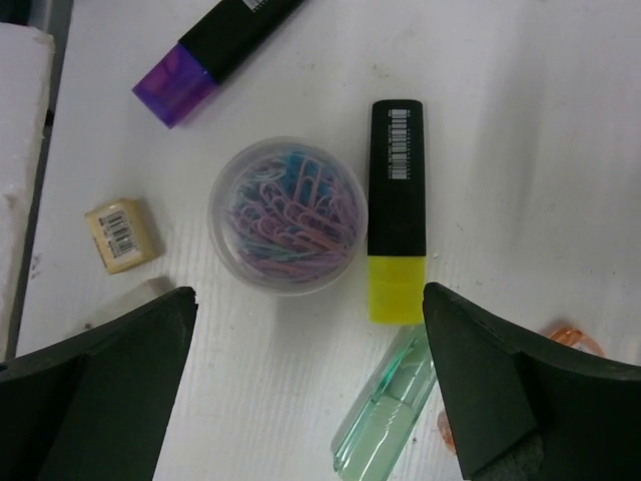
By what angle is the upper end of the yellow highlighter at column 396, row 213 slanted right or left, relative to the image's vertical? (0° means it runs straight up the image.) 0°.
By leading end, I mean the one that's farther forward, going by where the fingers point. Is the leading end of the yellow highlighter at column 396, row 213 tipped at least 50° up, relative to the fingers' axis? No.
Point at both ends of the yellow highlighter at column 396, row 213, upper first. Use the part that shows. column 397, row 99 and column 395, row 323
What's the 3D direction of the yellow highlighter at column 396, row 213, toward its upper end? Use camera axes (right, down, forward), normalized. (0.01, -1.00, 0.01)
